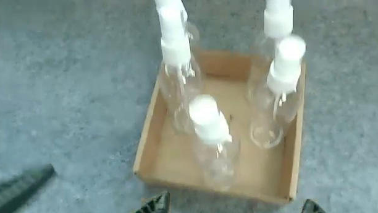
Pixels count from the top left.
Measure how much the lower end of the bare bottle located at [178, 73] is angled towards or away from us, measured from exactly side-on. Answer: 46° away
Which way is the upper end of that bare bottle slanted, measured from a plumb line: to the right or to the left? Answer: right
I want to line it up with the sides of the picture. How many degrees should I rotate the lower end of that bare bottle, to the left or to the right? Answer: turn it 4° left
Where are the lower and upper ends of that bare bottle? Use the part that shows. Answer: [182, 134] and [174, 5]
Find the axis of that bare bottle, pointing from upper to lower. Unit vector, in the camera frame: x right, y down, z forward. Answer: (0.01, 0.64, 0.77)
